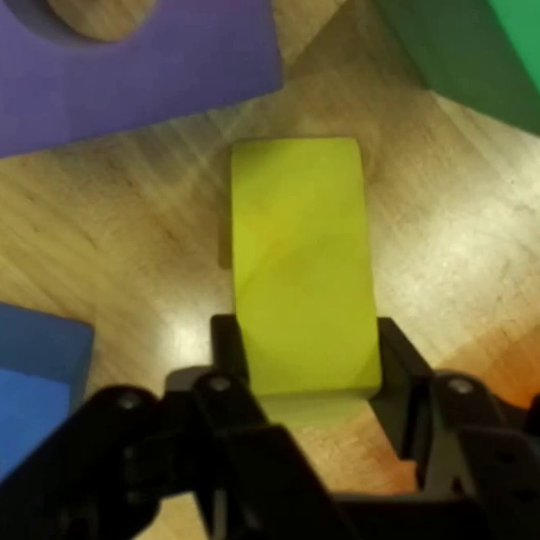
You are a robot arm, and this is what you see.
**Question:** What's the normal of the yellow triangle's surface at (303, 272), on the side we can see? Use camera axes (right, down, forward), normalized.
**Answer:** x=0.04, y=-0.32, z=-0.95

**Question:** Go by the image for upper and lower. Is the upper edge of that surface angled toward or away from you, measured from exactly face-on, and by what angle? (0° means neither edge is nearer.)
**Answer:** 19° away.

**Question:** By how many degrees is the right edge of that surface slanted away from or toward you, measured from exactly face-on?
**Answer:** 6° away.

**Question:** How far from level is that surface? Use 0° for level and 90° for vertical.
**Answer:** 41°.

